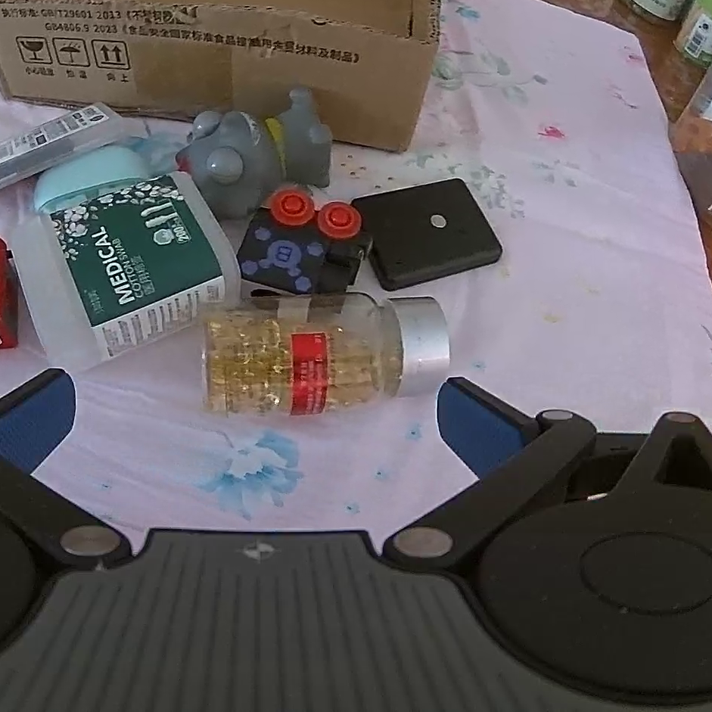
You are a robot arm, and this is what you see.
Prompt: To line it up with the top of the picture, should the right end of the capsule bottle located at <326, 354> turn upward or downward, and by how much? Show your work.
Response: Ends: right <448, 337>; left <202, 366>
Result: turn it down by 7 degrees

